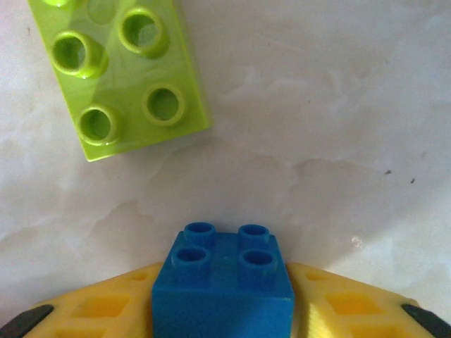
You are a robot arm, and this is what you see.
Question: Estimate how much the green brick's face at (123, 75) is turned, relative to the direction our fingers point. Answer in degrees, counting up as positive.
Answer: 14

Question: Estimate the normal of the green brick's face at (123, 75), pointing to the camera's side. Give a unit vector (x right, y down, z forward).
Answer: x=-0.04, y=0.19, z=-0.98

